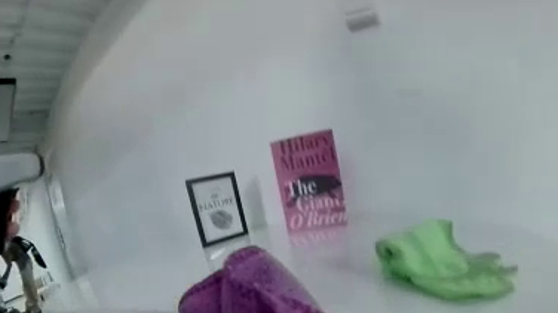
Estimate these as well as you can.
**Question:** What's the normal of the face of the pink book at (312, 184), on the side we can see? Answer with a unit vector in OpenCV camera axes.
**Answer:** (-0.21, -0.10, -0.97)

